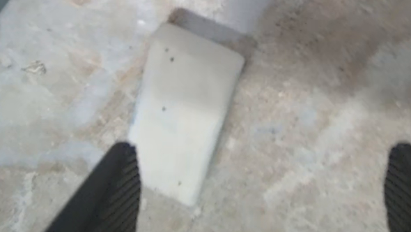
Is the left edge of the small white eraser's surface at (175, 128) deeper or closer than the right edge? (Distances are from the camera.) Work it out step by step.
Normal (right, down, forward): x=-0.30, y=0.57, z=-0.77
Result: Deeper
